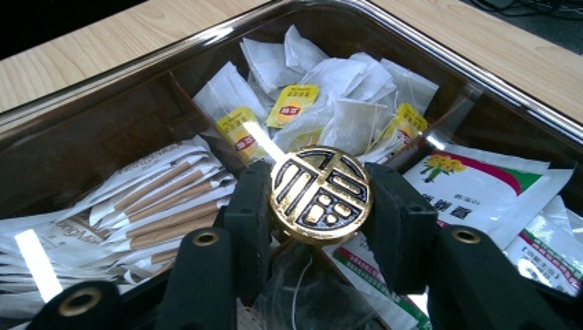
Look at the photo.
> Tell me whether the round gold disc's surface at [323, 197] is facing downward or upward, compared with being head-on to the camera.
Up.
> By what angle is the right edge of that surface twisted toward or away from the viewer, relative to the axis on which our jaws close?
3° toward.
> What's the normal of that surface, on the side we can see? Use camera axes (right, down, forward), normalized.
(-0.04, -0.56, -0.83)
